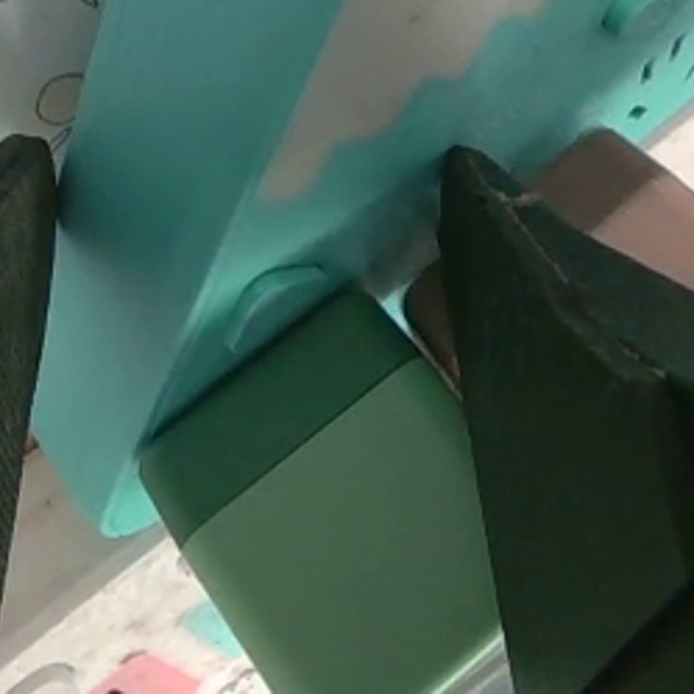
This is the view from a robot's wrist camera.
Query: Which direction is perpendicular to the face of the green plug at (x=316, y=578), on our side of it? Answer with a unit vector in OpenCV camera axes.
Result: x=-0.18, y=-0.15, z=-0.97
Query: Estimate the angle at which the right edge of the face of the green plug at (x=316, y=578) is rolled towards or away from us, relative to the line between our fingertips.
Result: 15 degrees towards.
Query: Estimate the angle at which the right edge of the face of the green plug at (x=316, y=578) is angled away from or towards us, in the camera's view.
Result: 12 degrees towards.
